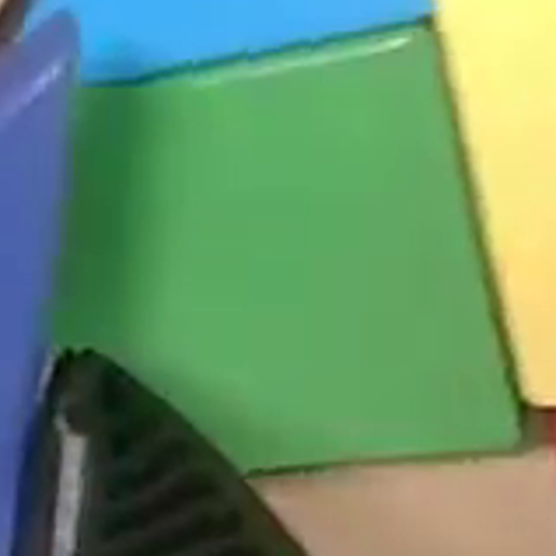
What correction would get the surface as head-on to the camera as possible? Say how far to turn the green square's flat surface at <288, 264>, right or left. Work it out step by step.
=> Normal (right, down, forward): x=-0.05, y=0.42, z=-0.90
Result: Turn it 3 deg right
